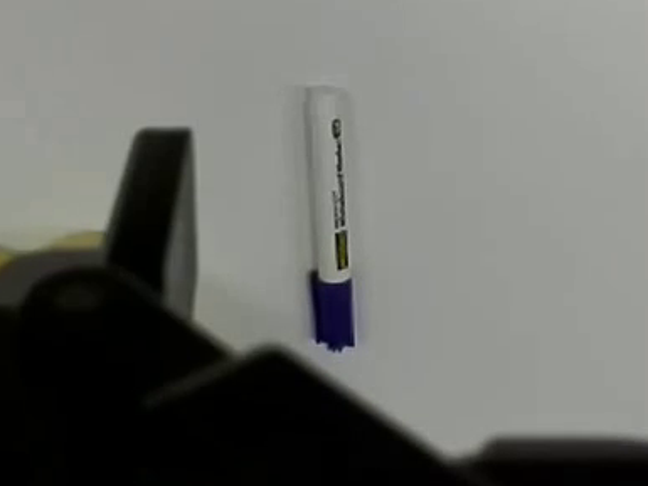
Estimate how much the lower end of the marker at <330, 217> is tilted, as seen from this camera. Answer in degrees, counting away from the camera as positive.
17
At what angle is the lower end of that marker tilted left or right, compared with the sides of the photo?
Right by 1 deg.
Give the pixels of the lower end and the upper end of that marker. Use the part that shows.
<333, 350> and <327, 87>
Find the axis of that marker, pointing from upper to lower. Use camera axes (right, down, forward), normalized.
(0.02, 0.95, 0.31)
